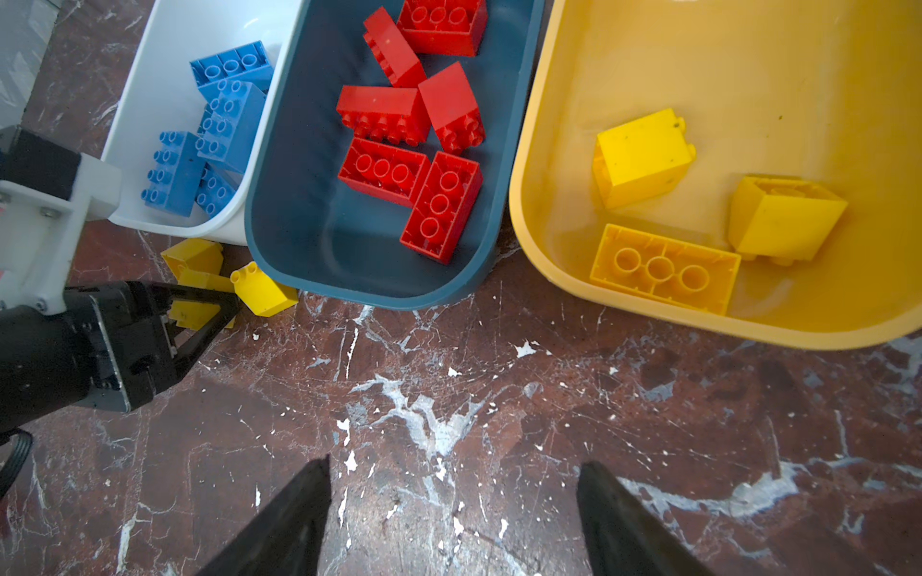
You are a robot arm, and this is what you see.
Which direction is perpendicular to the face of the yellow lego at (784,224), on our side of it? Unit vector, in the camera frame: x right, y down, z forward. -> (-0.31, 0.48, -0.82)
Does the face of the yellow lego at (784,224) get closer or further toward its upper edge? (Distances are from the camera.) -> closer
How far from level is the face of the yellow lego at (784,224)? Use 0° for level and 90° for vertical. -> 39 deg
